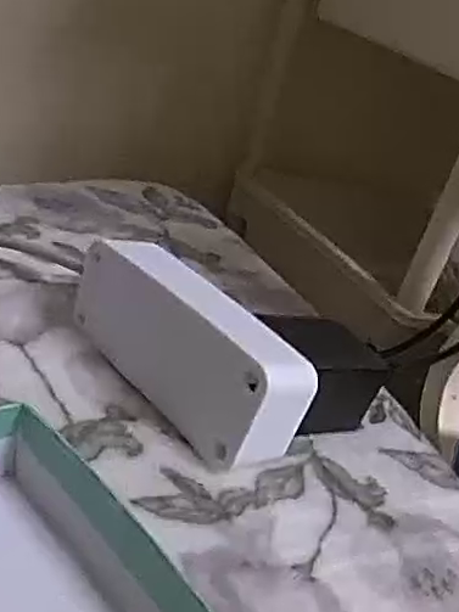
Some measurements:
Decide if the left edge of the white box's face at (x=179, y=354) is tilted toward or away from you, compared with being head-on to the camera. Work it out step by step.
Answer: Normal (right, down, forward): x=-0.70, y=-0.01, z=-0.71
Result: Away
